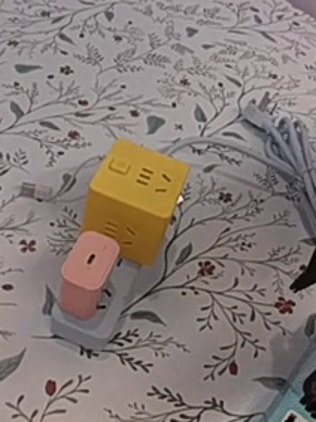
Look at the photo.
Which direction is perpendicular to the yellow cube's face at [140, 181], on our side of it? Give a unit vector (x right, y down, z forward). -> (0.23, -0.63, -0.74)
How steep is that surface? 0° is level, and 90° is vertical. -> 1 degree
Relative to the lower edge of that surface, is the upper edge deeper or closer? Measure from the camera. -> Deeper
